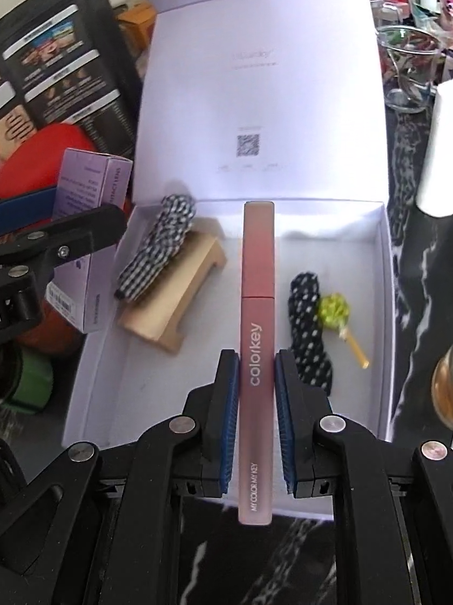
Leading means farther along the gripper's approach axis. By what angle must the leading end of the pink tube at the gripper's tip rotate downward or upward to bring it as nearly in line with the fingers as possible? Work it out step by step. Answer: Ends: upper x=259, y=202; lower x=254, y=525
Axis, lower to upper (right, down, forward): (0.04, -0.97, 0.26)
Fingers: (0.08, -0.35, 0.93)
Result: Turn it 55 degrees down
